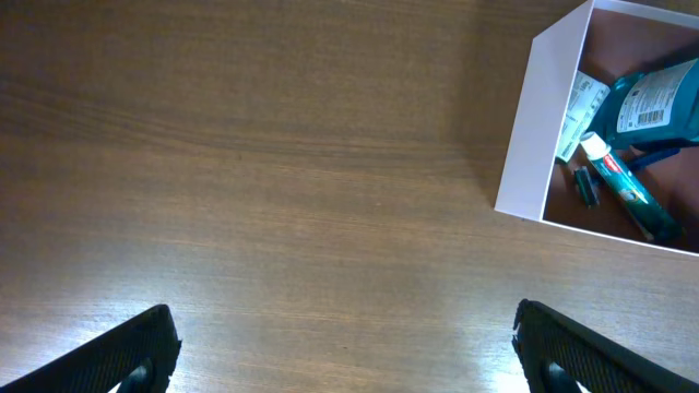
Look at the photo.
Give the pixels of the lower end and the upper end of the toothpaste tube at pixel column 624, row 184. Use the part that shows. column 669, row 240 and column 584, row 133
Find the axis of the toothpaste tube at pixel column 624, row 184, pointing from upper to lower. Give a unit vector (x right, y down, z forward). [0.68, 0.72, 0.12]
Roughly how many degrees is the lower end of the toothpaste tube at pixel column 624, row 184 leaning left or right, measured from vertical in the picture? 39 deg right
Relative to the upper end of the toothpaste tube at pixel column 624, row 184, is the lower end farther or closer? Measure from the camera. Farther
